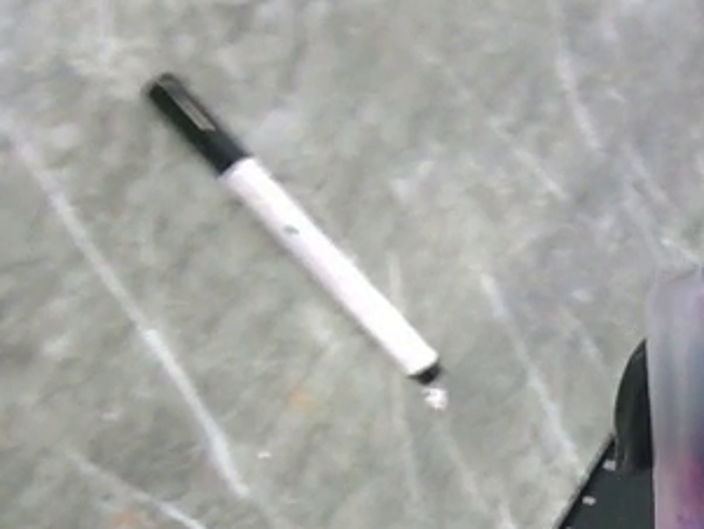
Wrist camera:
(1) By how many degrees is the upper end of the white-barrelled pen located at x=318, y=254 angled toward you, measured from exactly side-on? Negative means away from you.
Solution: 4
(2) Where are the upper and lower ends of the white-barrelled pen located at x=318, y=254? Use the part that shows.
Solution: x=154, y=80 and x=453, y=397
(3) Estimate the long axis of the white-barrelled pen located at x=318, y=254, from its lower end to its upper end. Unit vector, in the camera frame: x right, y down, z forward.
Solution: [-0.66, -0.74, -0.10]
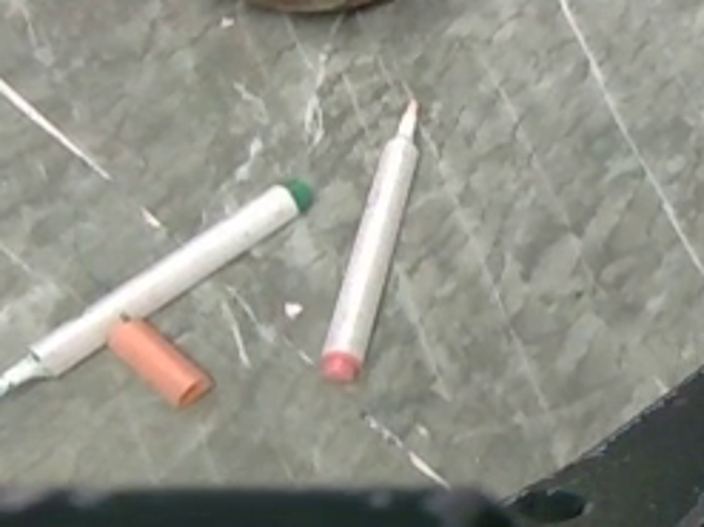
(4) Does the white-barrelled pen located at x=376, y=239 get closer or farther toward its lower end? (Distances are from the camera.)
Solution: Closer
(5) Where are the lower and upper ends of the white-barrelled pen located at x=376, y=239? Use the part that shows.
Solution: x=337, y=382 and x=415, y=101
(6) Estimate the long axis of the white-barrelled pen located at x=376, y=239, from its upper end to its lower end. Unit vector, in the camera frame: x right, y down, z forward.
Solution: [-0.22, 0.87, -0.44]
